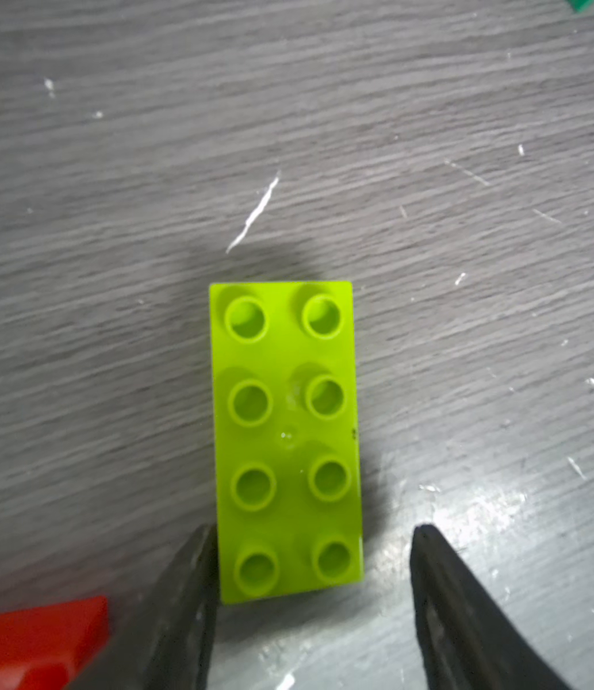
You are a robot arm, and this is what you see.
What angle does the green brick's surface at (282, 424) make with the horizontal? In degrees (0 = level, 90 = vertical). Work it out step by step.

Normal (right, down, forward): x=0.11, y=0.01, z=-0.99
Up: x=0.16, y=0.00, z=-0.99
Result: 3°.

